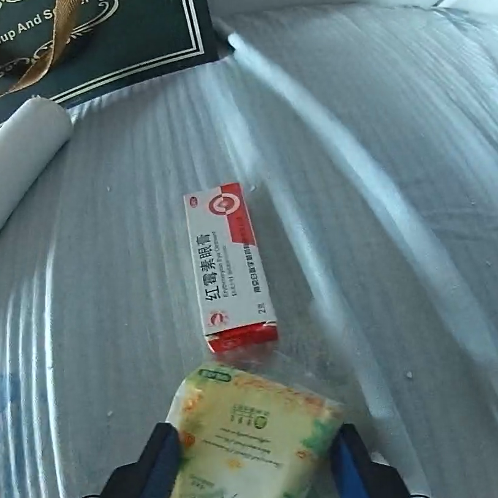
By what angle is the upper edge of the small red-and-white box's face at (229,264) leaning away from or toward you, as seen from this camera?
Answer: 35 degrees away
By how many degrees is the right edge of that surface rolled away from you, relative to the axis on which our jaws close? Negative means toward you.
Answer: -6
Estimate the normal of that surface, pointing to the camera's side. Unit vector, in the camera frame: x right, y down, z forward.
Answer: [-0.11, -0.60, -0.79]
